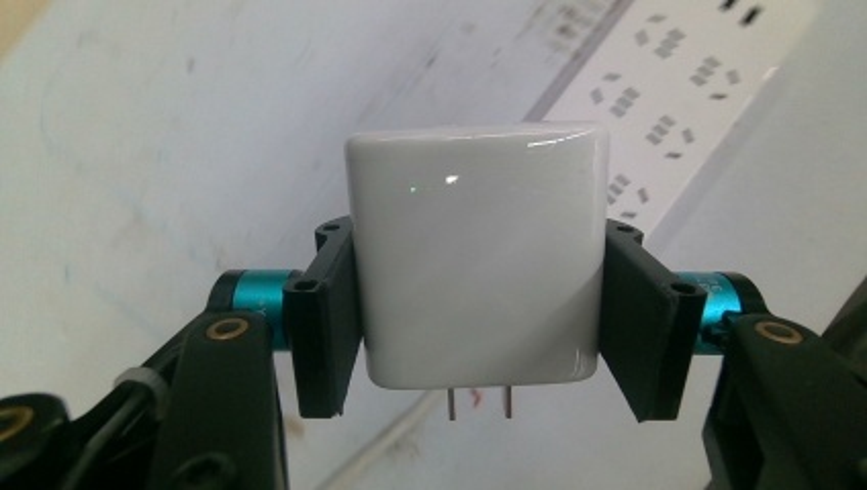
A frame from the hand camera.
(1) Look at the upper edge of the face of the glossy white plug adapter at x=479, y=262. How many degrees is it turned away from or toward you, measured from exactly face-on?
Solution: Toward by 18 degrees
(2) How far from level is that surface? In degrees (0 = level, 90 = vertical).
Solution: 17 degrees
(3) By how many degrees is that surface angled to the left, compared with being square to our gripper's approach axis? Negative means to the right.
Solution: 0
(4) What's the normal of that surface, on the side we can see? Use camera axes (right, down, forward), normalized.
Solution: [0.00, 0.27, -0.96]
